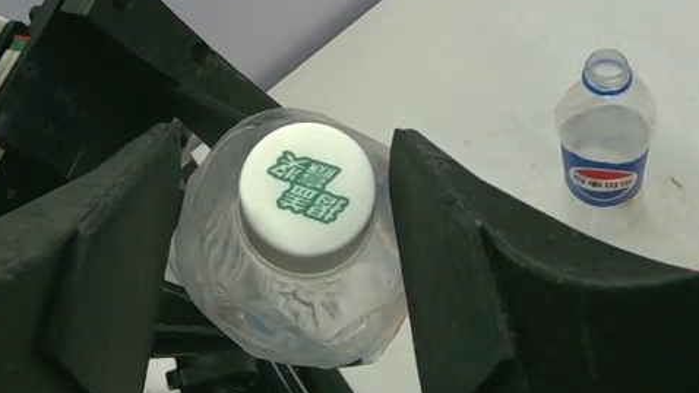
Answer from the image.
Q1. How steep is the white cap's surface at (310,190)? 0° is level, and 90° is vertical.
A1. 23°

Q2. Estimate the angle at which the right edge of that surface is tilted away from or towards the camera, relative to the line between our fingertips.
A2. 2° towards the camera

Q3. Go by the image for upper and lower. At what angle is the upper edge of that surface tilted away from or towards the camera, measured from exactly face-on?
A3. 11° away from the camera

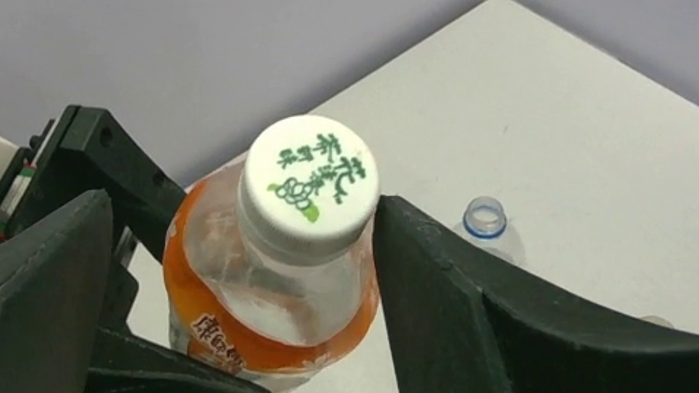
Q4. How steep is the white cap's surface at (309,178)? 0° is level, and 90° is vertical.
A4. 20°

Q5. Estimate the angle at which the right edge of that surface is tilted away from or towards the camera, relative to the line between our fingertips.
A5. 3° away from the camera

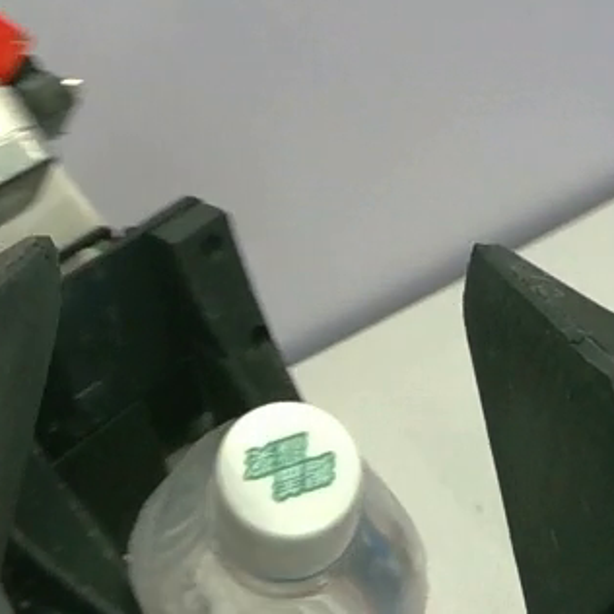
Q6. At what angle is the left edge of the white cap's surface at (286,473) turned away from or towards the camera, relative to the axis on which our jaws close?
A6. 1° towards the camera

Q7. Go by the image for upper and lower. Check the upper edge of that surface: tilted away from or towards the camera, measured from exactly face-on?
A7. away from the camera

